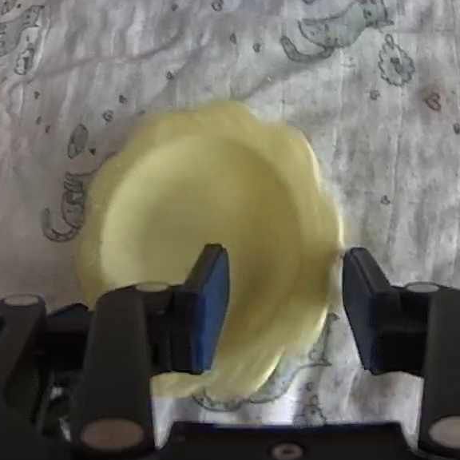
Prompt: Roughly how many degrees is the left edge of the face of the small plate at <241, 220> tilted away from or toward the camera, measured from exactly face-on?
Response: away by 25 deg

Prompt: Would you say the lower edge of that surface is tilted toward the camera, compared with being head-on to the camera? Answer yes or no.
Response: yes

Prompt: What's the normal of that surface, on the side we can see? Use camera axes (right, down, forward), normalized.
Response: (-0.43, -0.21, -0.88)

